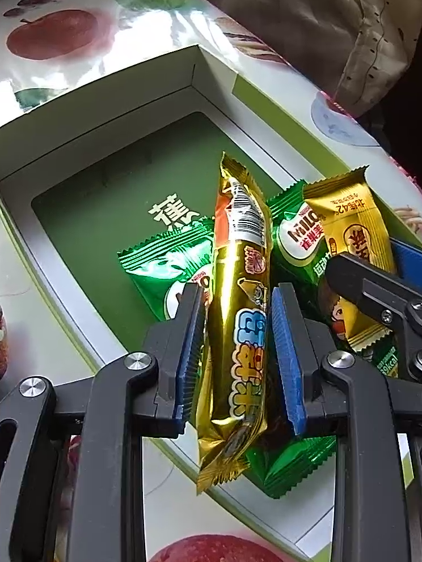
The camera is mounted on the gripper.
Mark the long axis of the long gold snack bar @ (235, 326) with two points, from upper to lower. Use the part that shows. (245, 156) and (223, 494)
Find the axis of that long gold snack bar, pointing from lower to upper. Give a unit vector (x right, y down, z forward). x=0.09, y=-0.92, z=0.38
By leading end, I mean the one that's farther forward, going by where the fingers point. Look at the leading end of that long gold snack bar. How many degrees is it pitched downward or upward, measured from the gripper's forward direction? upward by 40°
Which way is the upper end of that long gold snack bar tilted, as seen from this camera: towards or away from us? away from us
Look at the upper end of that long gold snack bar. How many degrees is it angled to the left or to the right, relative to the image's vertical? to the right by 4°
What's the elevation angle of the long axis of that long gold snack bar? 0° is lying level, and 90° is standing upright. 3°
